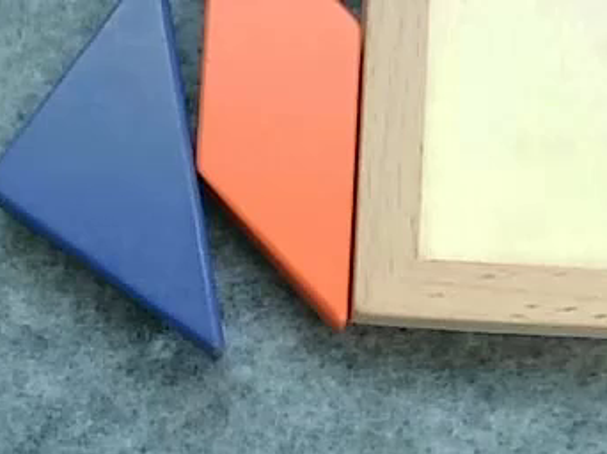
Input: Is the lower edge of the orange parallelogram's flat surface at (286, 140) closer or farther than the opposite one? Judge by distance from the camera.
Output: Closer
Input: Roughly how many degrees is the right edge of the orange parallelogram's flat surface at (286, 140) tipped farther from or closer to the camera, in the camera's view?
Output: Farther from the camera by 3 deg
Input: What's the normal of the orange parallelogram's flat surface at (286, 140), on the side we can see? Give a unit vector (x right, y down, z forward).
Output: x=0.07, y=-0.30, z=-0.95
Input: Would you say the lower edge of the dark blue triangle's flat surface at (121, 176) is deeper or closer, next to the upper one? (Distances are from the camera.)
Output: Closer
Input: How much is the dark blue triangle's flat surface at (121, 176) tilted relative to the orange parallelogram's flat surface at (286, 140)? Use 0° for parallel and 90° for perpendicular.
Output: 1 deg
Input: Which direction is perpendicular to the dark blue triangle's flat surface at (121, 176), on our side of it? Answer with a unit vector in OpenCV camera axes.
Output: x=0.07, y=-0.33, z=-0.94
